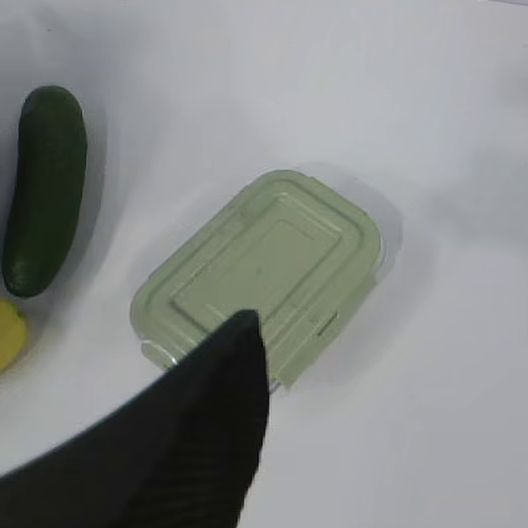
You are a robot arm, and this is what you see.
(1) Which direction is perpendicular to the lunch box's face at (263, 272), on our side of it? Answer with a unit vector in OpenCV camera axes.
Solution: x=-0.18, y=-0.44, z=-0.88
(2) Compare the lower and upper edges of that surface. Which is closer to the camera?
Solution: lower
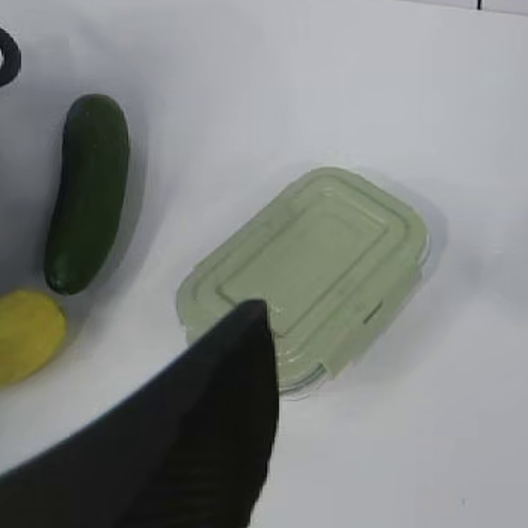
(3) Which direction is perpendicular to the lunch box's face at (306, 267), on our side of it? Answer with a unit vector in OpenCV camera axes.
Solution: x=-0.18, y=-0.53, z=-0.83
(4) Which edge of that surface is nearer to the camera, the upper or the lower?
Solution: lower
